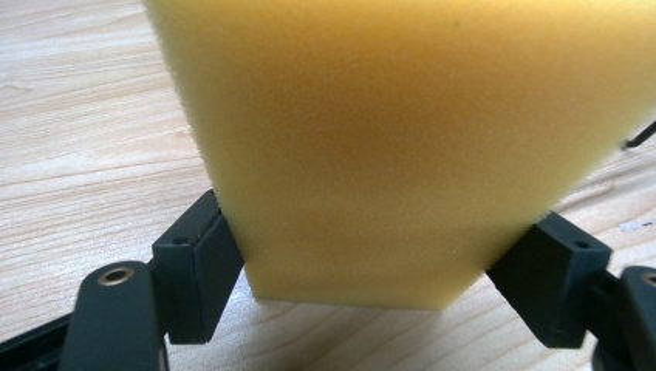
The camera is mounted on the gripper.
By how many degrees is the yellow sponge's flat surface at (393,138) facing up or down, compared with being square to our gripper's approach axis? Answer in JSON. {"direction": "down", "degrees": 36}
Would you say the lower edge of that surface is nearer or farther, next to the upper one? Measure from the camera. farther
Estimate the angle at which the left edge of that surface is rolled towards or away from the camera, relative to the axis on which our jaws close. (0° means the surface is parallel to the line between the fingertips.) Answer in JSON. {"direction": "away", "degrees": 3}
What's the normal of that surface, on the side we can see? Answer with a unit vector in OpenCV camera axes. x=-0.06, y=0.80, z=-0.60
